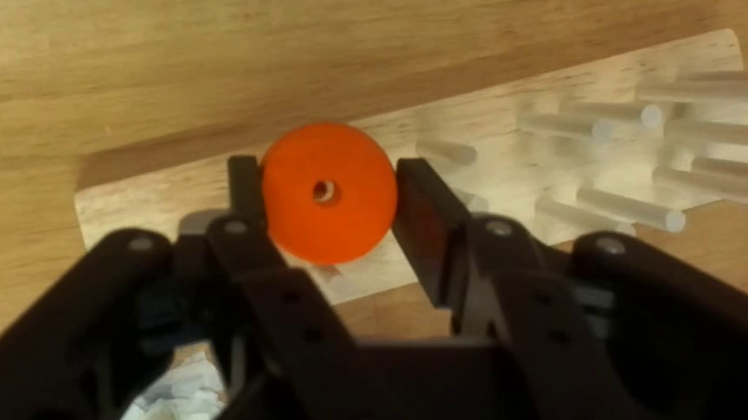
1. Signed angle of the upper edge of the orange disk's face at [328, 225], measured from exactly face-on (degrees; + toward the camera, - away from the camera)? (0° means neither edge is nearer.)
-2
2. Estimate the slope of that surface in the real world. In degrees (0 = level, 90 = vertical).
14°.
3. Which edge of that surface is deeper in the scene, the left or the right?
The right edge.
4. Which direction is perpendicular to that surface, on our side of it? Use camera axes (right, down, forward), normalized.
x=0.27, y=-0.06, z=-0.96
